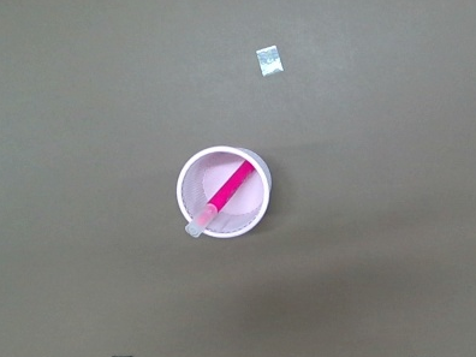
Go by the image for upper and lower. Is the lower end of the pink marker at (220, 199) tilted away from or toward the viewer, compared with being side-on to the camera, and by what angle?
Toward by 39 deg
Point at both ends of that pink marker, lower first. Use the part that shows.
(190, 234) and (250, 164)
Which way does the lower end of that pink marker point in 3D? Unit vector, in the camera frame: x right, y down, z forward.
(-0.49, 0.57, -0.66)
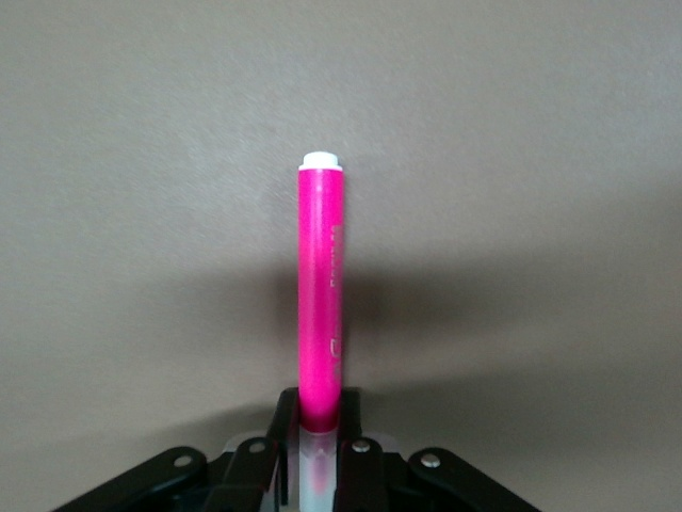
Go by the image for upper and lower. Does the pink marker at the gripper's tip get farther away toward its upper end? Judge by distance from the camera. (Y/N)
N
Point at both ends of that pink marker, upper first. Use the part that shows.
(321, 151) and (320, 432)
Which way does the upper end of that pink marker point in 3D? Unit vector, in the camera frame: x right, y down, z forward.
(0.01, -0.99, -0.16)
